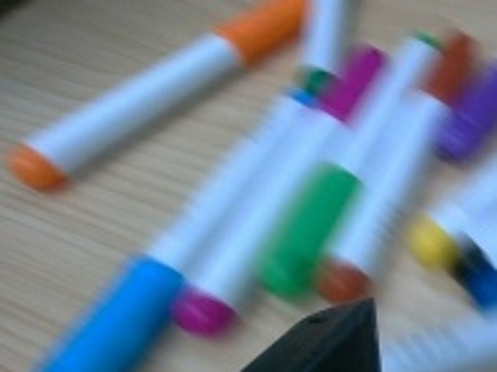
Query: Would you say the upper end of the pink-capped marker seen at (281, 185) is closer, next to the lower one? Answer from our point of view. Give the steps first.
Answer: Ends: upper (377, 49); lower (181, 328)
Axis, lower to upper (right, down, forward): (0.50, -0.71, 0.50)
Result: No
